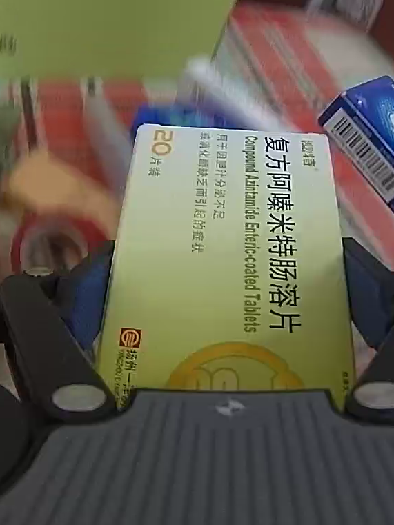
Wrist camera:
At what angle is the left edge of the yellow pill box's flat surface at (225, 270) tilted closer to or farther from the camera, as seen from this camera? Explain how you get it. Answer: Normal (right, down, forward): [0.03, -0.45, -0.89]
Result: closer by 5°
